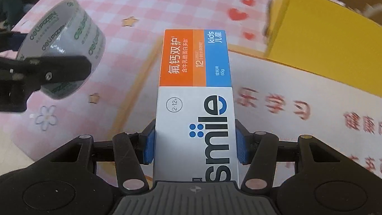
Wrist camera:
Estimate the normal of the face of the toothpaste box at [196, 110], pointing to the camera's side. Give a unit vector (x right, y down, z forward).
(0.00, -0.38, -0.93)
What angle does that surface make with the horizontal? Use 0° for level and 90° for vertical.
3°.
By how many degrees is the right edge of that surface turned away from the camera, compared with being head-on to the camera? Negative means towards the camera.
2
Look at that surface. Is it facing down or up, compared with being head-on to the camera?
Up.
